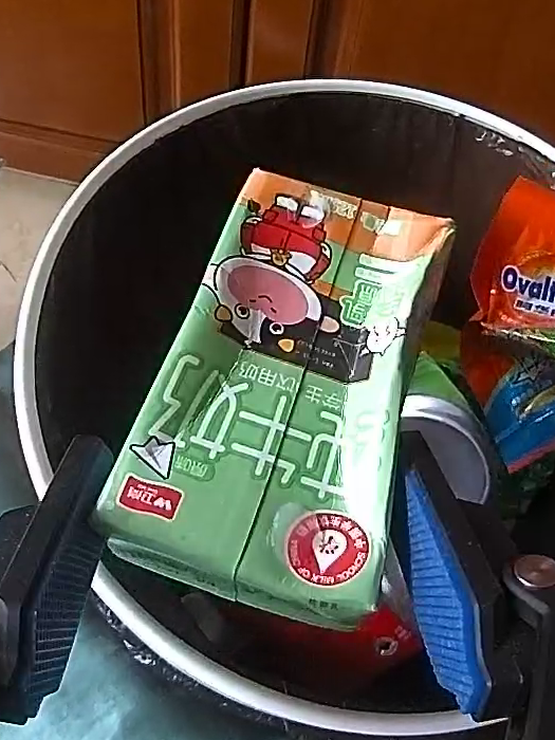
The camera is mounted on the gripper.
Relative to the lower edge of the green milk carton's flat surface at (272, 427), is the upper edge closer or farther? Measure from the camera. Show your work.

Normal (right, down, forward): [0.04, -0.52, -0.85]
Result: Farther.

